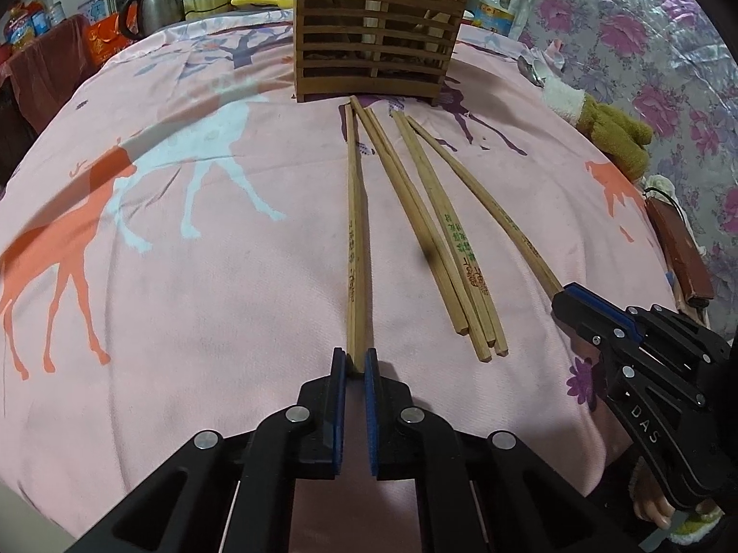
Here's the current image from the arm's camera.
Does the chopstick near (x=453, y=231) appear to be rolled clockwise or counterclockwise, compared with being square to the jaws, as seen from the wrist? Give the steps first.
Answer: Ends: upper (x=394, y=111); lower (x=498, y=357)
Axis, lower to upper (right, down, forward): (-0.20, -0.87, 0.45)
Fingers: (-0.06, -0.24, 0.97)
Result: Counterclockwise.
